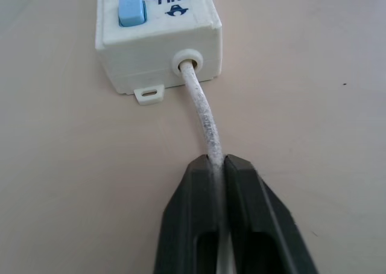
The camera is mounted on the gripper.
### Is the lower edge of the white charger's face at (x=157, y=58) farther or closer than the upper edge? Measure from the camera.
farther

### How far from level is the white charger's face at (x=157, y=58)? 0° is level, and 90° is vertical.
84°

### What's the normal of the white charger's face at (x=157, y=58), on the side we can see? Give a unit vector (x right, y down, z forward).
(0.13, 0.79, -0.60)

